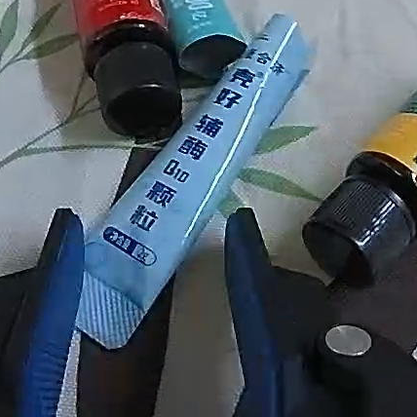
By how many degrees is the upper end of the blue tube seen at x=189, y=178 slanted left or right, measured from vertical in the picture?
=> 35° right
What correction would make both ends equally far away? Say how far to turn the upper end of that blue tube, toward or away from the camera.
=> turn it 24° toward the camera
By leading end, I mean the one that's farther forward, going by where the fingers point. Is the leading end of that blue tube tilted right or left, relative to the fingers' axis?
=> right
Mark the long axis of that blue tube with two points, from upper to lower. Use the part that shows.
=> x=297, y=23 and x=78, y=329
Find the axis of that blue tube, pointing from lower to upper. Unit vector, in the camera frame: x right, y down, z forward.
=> (0.53, -0.78, 0.35)
